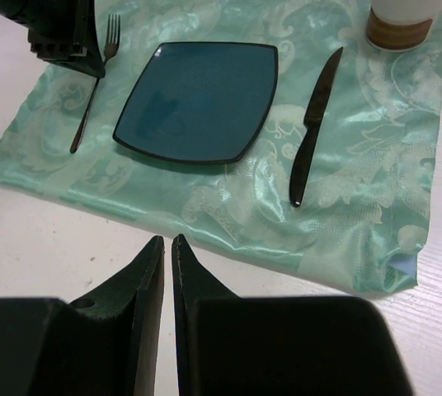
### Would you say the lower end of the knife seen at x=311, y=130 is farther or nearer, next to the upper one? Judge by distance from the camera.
Nearer

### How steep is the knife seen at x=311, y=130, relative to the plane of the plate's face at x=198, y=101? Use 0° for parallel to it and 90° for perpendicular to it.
1°

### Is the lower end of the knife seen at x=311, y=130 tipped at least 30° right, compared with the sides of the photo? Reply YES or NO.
NO

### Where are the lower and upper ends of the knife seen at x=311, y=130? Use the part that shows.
x=290, y=205 and x=334, y=46

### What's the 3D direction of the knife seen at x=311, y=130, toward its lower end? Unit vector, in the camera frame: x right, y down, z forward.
x=-0.31, y=0.88, z=-0.36

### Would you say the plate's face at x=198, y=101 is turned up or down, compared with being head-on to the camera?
Up

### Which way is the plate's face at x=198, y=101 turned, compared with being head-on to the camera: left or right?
Left

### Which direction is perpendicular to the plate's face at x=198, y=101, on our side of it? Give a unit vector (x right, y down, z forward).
x=-0.18, y=-0.41, z=-0.89

